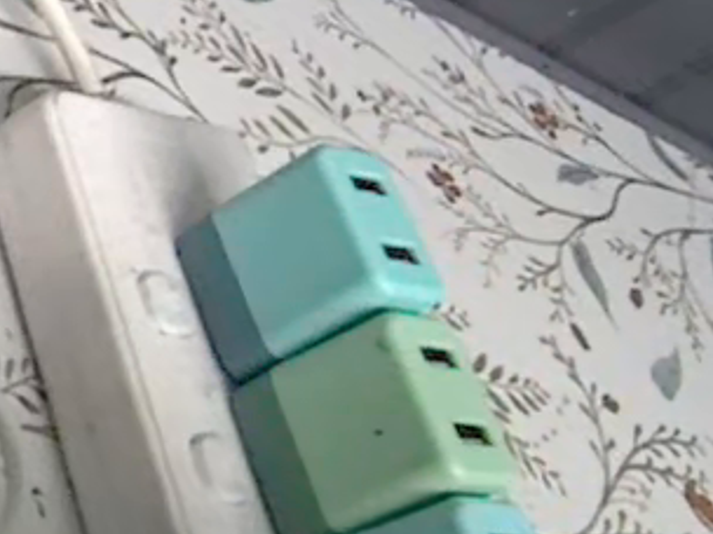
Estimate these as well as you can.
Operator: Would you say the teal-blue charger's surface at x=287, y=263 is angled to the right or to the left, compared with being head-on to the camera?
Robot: to the left
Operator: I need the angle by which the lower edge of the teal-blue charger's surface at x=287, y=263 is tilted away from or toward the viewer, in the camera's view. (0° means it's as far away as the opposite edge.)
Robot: toward the viewer by 7 degrees
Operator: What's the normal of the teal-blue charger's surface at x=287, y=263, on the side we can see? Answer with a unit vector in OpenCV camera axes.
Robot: [-0.56, -0.10, -0.83]
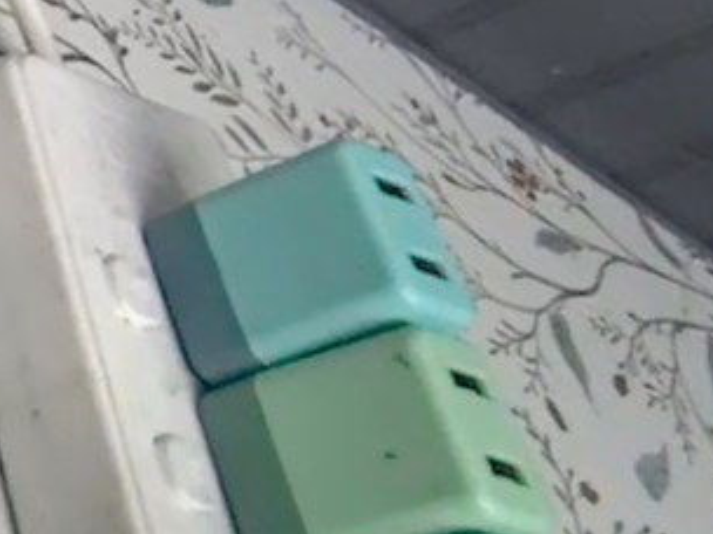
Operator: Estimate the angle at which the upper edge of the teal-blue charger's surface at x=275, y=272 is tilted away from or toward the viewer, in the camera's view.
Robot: away from the viewer by 13 degrees
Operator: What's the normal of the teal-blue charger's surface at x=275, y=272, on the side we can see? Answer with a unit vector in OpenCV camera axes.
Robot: [-0.48, -0.20, -0.85]
